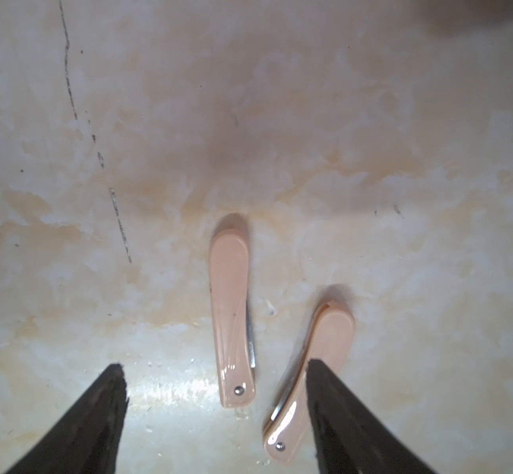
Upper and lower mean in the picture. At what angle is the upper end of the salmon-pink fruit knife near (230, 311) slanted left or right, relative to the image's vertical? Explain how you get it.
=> Ends: upper (224, 229); lower (237, 407)
Result: left by 4 degrees
